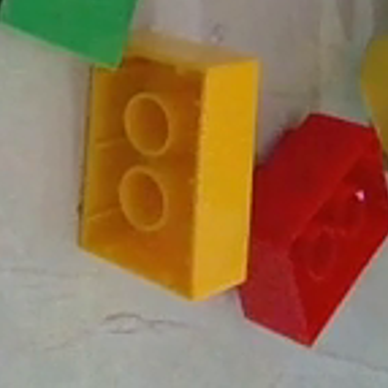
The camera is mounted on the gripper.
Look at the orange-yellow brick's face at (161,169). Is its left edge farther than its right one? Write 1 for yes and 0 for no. 1
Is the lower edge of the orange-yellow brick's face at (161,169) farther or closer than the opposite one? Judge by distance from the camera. farther
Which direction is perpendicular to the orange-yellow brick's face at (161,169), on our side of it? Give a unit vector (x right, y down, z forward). [-0.56, 0.23, -0.80]
